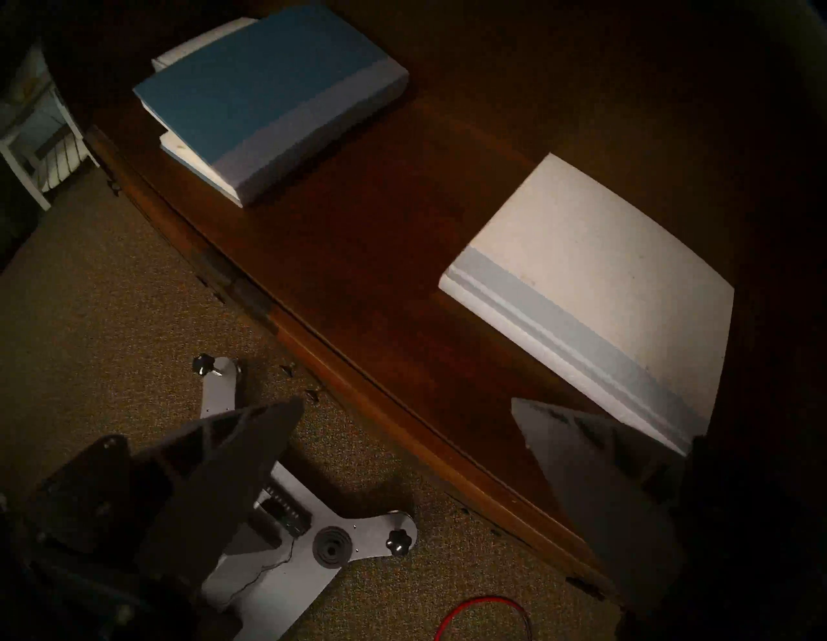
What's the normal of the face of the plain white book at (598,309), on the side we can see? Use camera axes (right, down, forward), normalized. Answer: x=0.09, y=-0.38, z=-0.92
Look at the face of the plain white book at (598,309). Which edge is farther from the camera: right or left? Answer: Right
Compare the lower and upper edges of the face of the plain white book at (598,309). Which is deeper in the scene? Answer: Upper
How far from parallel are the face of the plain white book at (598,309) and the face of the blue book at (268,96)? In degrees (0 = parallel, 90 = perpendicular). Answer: 19°
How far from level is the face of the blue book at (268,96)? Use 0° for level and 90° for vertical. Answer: 19°
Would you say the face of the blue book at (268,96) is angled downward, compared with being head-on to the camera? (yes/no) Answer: No
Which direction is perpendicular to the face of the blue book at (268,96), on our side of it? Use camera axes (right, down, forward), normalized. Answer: x=0.34, y=-0.18, z=-0.92
